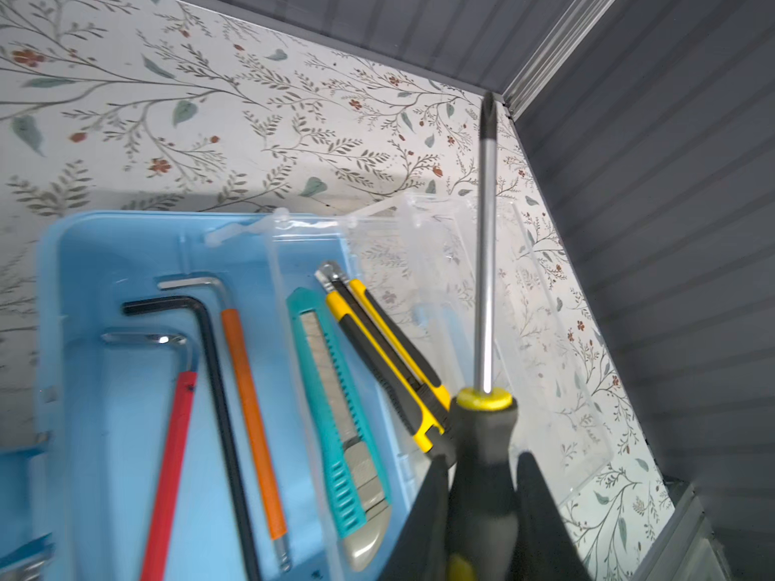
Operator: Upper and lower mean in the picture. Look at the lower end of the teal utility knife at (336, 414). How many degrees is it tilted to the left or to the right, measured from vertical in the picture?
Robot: 16° right
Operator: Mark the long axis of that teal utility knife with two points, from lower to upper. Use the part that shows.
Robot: (377, 559) and (300, 287)
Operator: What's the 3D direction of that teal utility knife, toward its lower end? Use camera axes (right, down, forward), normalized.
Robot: [0.32, 0.89, -0.33]
